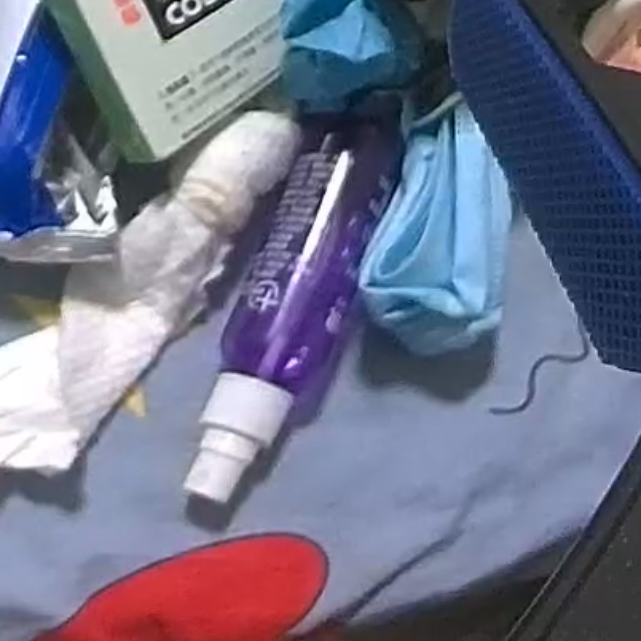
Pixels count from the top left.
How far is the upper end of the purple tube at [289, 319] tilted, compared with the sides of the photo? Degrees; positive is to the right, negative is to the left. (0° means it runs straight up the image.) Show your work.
Ends: upper [364, 118]; lower [202, 512]
Result: 22
